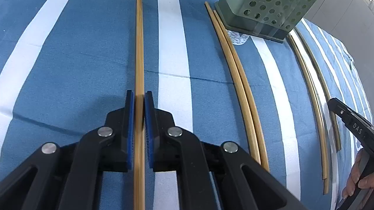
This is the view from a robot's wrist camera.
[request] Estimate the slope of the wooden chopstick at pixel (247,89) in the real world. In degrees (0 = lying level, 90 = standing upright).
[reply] 1°
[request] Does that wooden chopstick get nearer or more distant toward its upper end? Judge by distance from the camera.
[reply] More distant
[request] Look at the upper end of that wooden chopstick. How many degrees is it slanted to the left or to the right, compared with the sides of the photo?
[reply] Left by 18°
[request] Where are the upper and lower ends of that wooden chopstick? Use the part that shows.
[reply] (214,9) and (266,172)
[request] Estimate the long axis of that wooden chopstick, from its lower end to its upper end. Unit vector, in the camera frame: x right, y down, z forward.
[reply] [-0.15, -0.92, 0.36]
